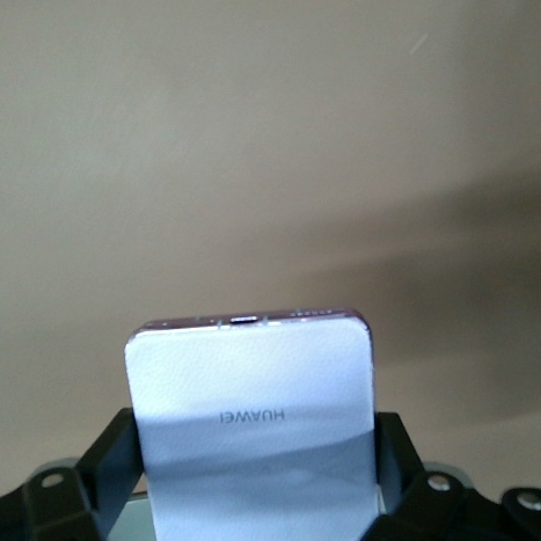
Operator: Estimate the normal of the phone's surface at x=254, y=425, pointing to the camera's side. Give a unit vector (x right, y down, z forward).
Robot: x=-0.06, y=0.19, z=-0.98
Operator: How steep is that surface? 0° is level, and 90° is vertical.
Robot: 3°
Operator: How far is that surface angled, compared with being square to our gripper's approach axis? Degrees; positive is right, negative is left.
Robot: -1
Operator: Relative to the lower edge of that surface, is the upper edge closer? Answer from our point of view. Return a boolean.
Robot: True
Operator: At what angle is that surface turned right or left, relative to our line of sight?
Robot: Left by 6°
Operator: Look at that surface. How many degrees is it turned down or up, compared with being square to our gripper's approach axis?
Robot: Down by 3°
